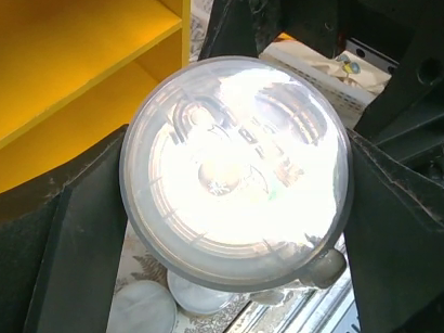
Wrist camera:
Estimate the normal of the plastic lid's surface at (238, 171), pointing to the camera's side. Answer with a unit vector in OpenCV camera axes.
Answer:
x=0.03, y=-0.26, z=-0.97
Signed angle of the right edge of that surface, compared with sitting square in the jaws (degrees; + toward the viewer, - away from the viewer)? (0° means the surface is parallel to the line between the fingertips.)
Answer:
-4
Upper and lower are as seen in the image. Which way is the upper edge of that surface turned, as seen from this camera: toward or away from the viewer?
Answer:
away
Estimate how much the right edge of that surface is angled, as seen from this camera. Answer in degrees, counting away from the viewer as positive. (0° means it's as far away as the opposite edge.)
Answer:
4
